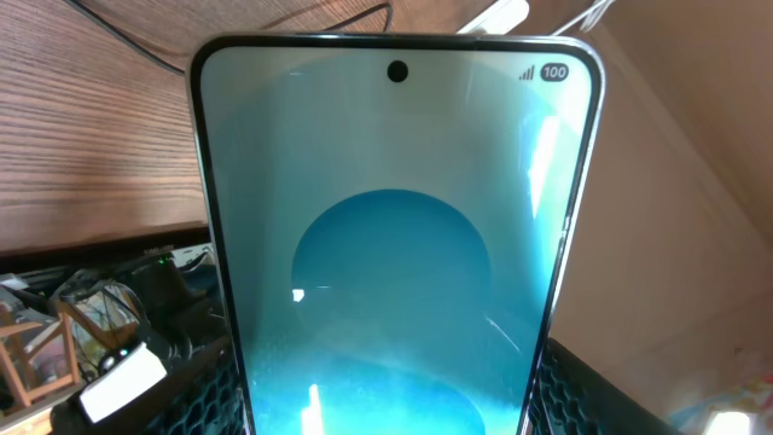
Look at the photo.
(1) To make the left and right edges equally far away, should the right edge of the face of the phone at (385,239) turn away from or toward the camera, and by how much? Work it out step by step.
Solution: Normal (right, down, forward): [0.01, 0.35, -0.94]
Result: 0 degrees
